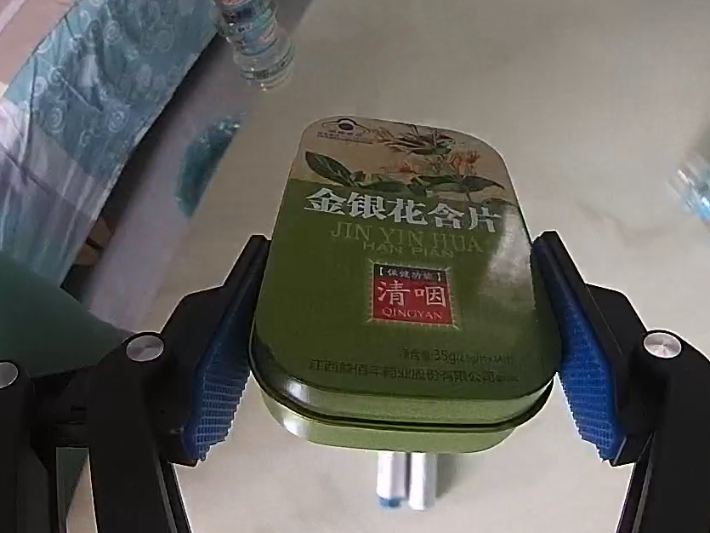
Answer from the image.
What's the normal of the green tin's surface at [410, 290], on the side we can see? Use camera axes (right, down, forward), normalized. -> (0.09, -0.67, -0.74)
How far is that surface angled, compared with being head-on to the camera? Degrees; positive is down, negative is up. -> -40
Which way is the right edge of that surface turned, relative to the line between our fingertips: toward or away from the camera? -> away from the camera
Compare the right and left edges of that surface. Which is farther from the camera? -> the right edge
